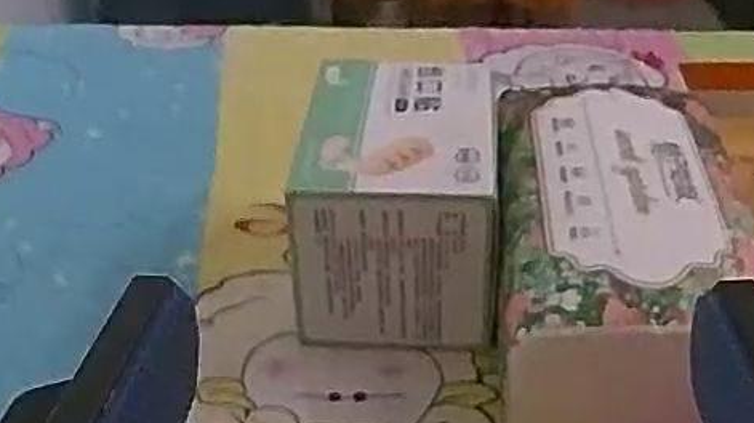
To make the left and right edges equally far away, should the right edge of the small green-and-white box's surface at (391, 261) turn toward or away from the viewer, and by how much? Turn it 5° away from the viewer.
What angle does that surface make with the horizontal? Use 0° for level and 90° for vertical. 87°.
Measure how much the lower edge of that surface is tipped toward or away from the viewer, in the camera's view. 36° away.
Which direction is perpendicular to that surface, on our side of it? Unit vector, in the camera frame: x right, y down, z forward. x=-0.09, y=0.54, z=-0.83
